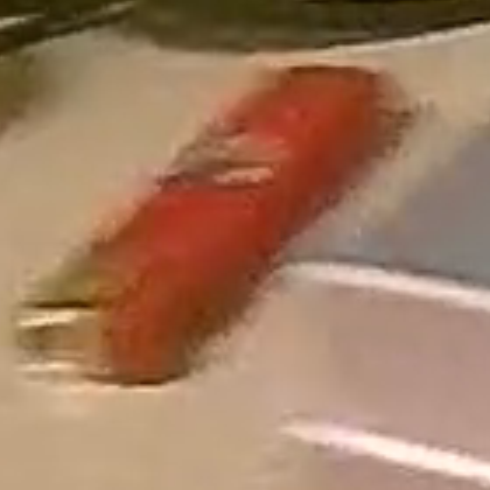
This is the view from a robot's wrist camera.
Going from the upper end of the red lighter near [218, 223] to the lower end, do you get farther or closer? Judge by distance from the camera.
Closer.

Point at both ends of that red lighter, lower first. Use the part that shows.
[61, 385] and [379, 65]

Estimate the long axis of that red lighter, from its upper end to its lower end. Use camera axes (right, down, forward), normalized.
[-0.47, 0.49, -0.74]

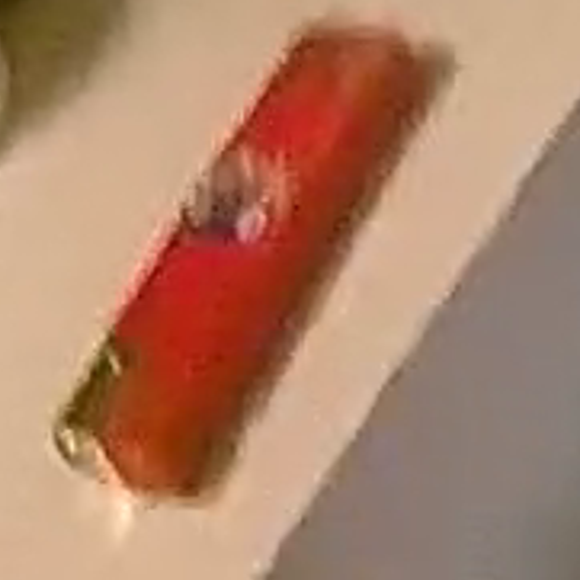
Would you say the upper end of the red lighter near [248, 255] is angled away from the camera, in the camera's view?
Yes.

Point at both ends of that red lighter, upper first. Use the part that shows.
[392, 21] and [113, 492]

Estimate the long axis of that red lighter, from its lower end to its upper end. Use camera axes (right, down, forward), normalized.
[0.46, -0.75, 0.48]

